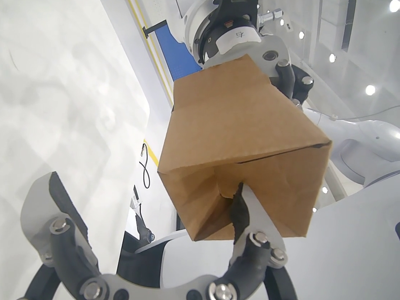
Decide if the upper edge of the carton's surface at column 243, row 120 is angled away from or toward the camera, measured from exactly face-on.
Away from the camera.
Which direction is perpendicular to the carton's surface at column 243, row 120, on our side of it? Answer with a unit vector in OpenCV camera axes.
x=-0.20, y=-0.71, z=-0.67
